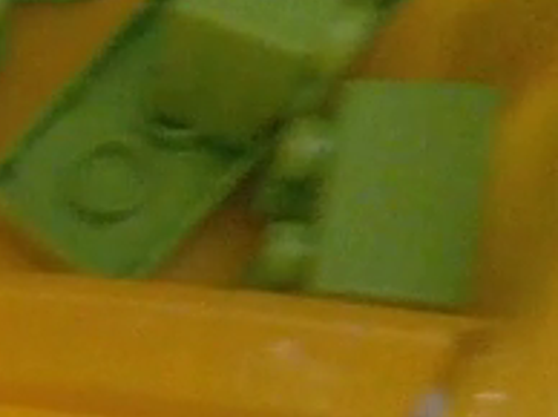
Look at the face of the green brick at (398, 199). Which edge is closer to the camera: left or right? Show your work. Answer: Normal (right, down, forward): (0.20, -0.35, -0.92)
Result: The left edge
